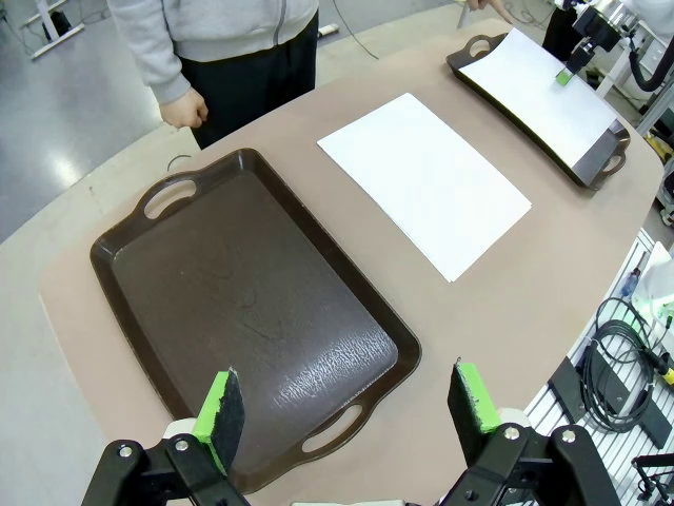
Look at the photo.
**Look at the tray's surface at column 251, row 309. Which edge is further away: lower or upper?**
Upper

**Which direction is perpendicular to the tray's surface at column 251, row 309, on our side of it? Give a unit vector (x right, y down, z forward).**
x=0.07, y=-0.40, z=-0.91

